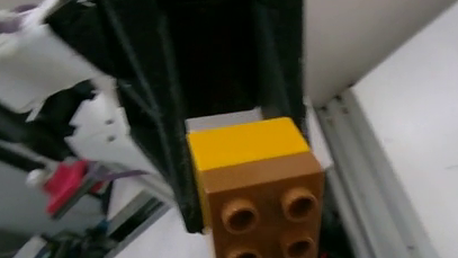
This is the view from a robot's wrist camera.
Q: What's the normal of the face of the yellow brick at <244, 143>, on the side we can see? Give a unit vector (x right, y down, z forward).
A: [-0.10, -0.84, -0.53]
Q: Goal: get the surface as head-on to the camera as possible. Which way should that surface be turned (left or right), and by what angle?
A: turn it 8 degrees right
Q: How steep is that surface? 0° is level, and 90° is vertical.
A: 39 degrees
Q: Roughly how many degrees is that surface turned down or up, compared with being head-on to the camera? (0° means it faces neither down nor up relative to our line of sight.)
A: 56 degrees up
